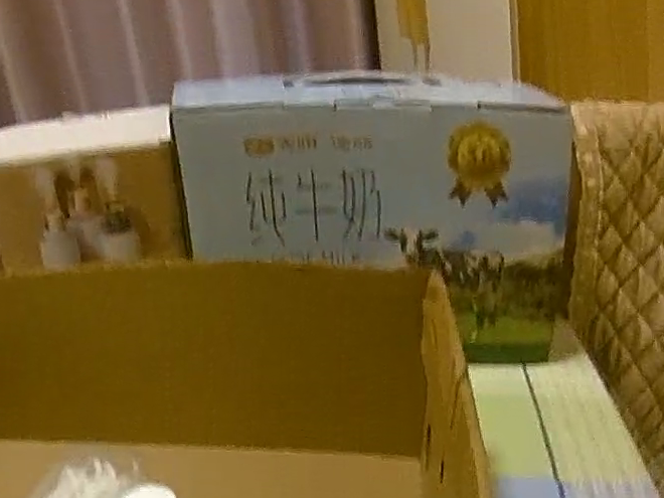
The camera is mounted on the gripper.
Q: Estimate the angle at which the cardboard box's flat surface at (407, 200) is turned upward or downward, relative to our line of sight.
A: 19° downward.
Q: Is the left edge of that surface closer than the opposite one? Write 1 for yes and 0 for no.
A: 1
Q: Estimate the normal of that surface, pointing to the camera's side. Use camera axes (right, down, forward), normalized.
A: (0.15, 0.37, -0.92)
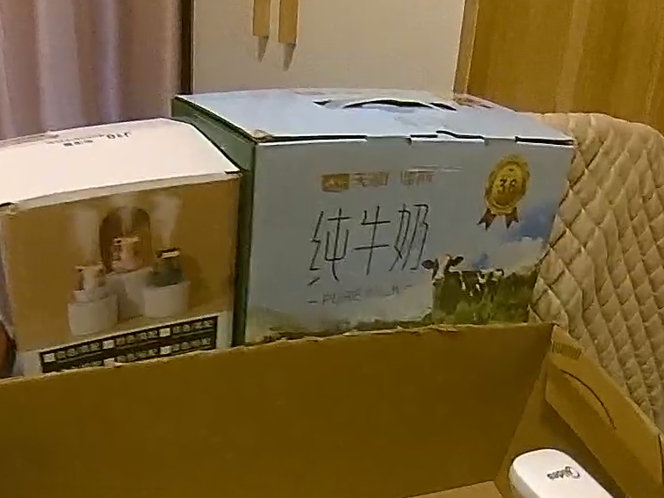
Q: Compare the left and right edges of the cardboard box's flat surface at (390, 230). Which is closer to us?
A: The left edge.
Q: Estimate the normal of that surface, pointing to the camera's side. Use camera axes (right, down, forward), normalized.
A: (0.53, 0.41, -0.74)
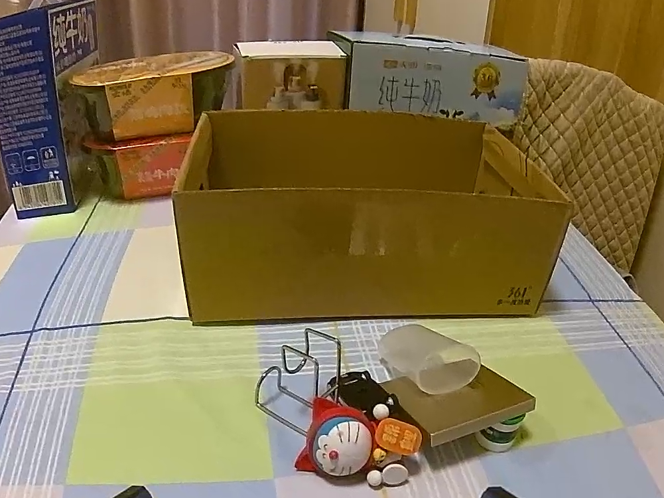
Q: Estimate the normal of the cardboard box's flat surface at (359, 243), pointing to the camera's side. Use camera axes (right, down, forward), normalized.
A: (0.12, 0.55, -0.83)
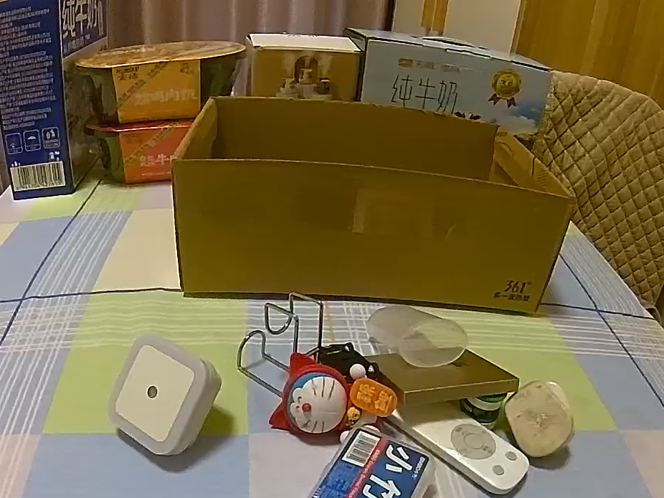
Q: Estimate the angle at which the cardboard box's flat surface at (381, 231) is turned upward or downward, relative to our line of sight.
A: 30° downward.
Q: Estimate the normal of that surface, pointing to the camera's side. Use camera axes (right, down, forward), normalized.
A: (0.06, 0.52, -0.85)
